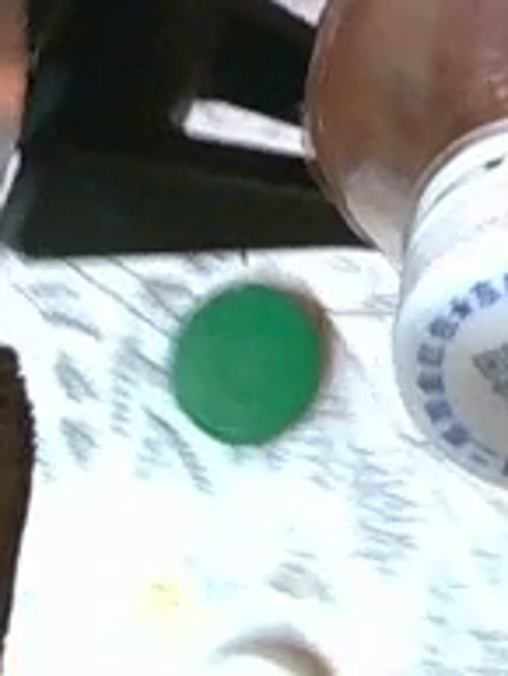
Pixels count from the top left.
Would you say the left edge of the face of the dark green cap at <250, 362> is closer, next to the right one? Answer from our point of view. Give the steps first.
Normal (right, down, forward): (-0.19, -0.15, -0.97)
Result: no
